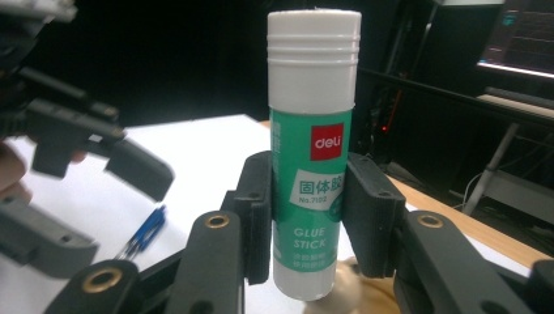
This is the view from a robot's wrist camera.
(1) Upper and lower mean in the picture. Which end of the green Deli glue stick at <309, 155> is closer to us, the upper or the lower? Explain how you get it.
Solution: Ends: lower <306, 300>; upper <311, 9>
Axis, upper to lower (right, down, forward): (0.02, 0.96, 0.29)
Result: the upper end
